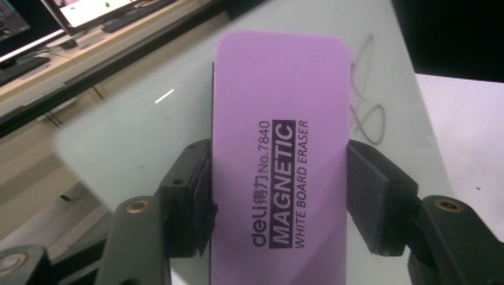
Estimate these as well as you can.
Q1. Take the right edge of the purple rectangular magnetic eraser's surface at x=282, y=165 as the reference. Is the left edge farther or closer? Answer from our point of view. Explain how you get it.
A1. Normal (right, down, forward): (0.11, -0.06, -0.99)
Result: Closer.

